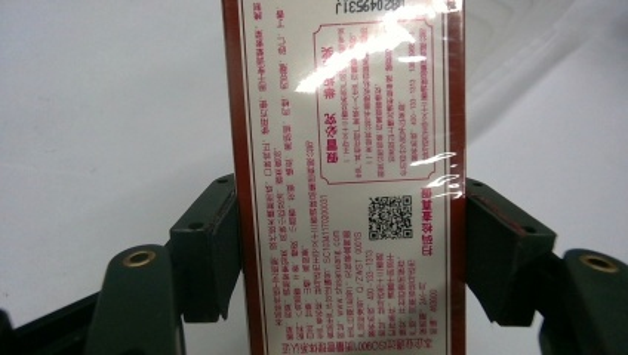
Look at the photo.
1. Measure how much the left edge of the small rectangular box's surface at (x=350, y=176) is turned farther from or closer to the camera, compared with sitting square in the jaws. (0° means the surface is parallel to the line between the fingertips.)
farther by 1 degree
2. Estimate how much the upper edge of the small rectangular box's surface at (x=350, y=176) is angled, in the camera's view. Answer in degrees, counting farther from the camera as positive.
-6
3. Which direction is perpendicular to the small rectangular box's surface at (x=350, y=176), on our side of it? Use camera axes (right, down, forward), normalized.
x=-0.03, y=0.10, z=-0.99
